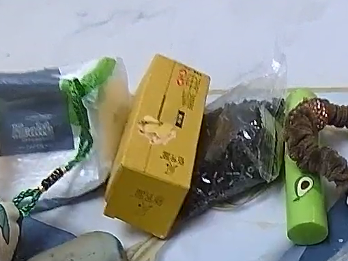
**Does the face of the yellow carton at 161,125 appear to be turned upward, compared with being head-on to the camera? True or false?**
True

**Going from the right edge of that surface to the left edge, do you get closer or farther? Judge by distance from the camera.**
Closer

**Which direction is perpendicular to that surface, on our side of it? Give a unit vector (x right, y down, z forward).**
[0.32, -0.61, -0.73]

